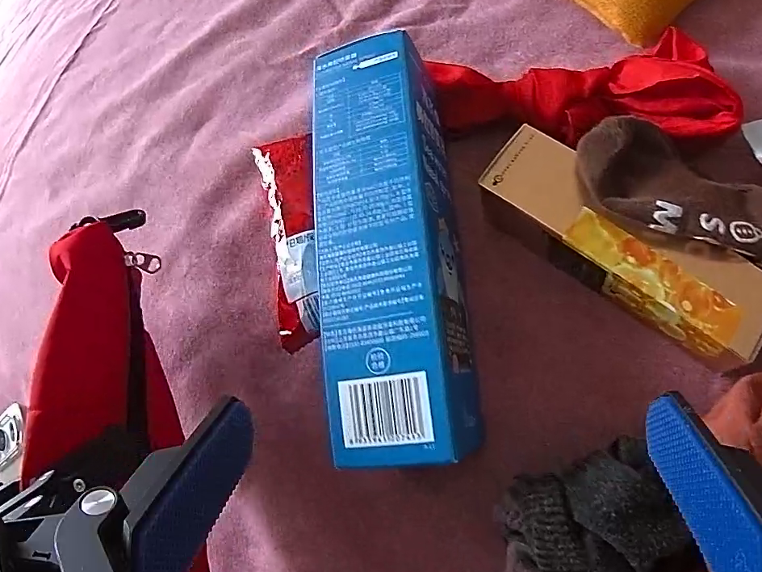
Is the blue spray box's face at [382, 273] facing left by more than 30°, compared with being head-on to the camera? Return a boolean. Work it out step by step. Normal (right, down, forward): [-0.34, -0.23, -0.91]
Result: False
